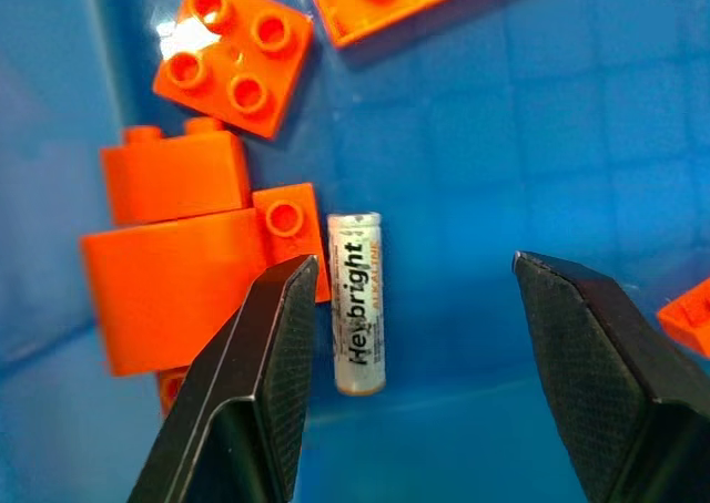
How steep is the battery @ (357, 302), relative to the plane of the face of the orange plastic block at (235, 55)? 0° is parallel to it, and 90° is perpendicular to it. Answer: 6°.
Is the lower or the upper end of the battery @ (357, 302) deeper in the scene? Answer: Lower.
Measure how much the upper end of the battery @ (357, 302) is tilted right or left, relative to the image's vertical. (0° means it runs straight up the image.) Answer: Left by 3°.
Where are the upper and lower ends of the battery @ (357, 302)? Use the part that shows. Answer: (351, 214) and (362, 395)
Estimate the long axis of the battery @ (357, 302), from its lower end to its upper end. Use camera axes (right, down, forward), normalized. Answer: x=-0.06, y=-0.99, z=-0.12
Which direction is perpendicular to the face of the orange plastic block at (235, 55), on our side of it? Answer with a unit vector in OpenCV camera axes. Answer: x=0.21, y=0.21, z=-0.96
